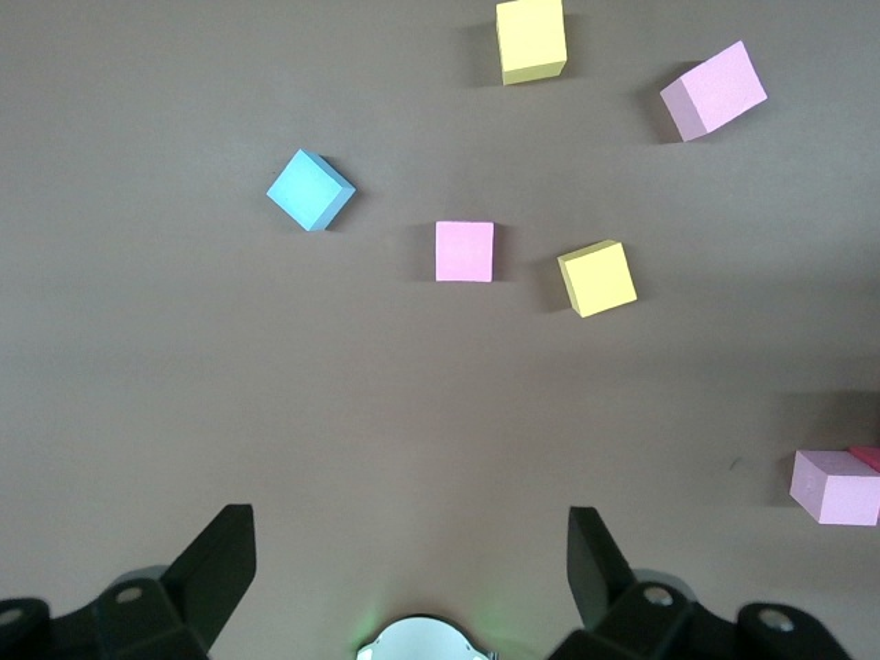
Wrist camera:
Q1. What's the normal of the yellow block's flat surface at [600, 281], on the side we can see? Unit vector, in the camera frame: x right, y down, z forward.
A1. [-0.09, 0.19, -0.98]

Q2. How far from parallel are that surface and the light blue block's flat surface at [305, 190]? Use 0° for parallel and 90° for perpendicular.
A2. 2 deg

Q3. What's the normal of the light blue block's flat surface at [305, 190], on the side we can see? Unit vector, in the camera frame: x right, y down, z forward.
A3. [-0.08, 0.23, -0.97]

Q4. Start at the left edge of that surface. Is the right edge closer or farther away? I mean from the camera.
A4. closer

